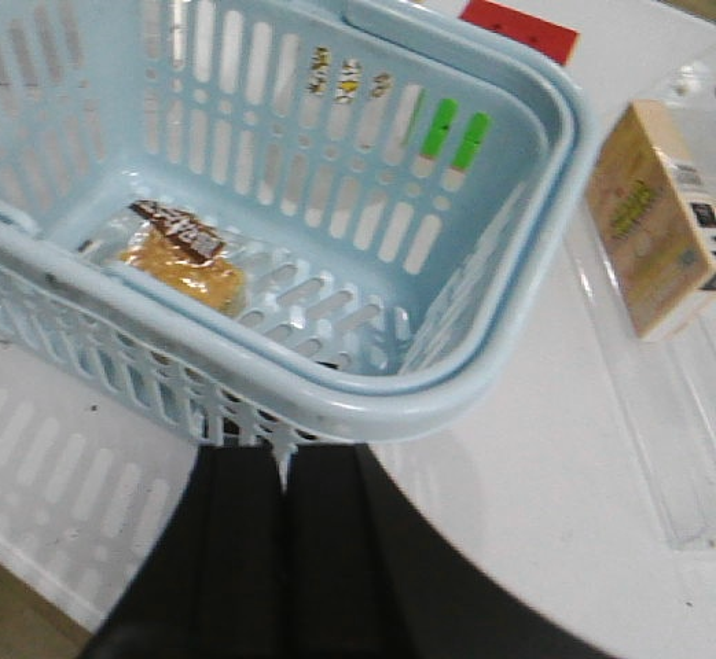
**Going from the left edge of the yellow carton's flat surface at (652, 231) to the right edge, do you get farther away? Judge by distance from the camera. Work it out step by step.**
Normal (right, down, forward): [-0.97, -0.03, -0.24]
Result: nope

